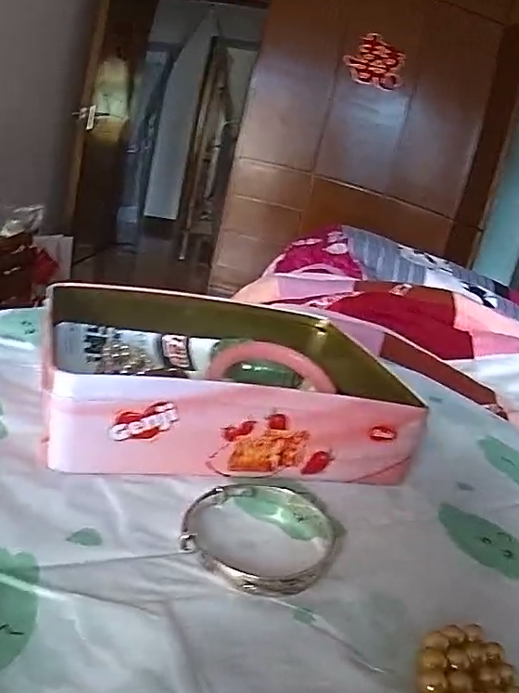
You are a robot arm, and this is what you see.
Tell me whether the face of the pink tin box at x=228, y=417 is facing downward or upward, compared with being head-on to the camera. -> Down.
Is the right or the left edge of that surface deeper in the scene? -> Right.
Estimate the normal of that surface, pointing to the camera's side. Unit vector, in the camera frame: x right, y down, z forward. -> x=0.33, y=0.31, z=-0.89
